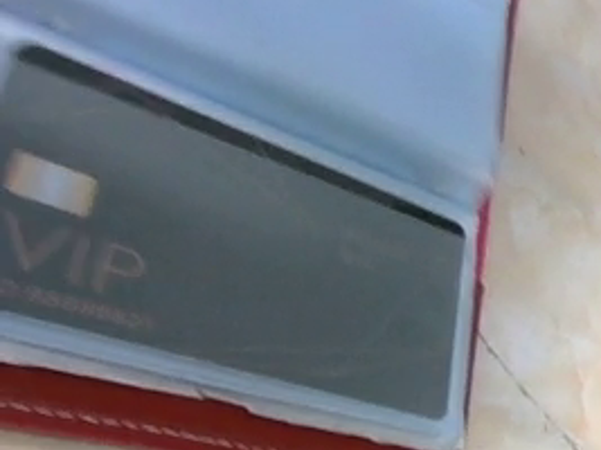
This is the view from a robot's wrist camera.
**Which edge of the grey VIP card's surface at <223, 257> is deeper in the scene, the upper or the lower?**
The upper edge

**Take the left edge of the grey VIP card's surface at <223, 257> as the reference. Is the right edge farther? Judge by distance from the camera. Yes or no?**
Yes

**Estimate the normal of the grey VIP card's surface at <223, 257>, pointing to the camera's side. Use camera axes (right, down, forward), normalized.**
x=0.43, y=-0.39, z=-0.82

